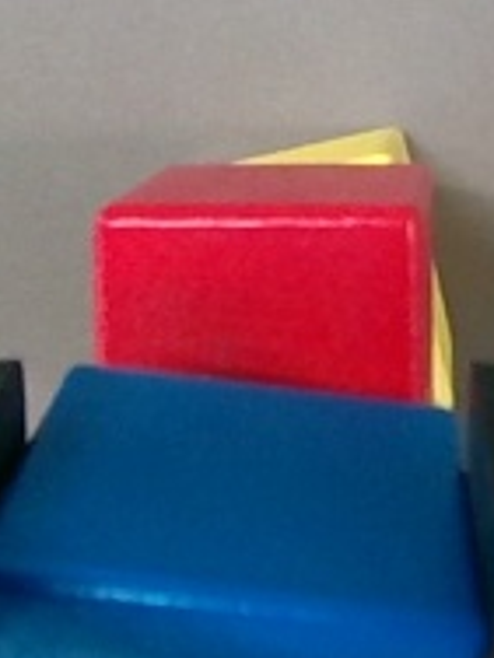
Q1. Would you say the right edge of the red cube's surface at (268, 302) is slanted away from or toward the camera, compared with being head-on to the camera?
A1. toward

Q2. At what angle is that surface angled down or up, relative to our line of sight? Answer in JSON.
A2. {"direction": "down", "degrees": 12}

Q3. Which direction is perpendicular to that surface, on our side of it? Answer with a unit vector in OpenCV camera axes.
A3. [-0.20, 0.22, -0.96]

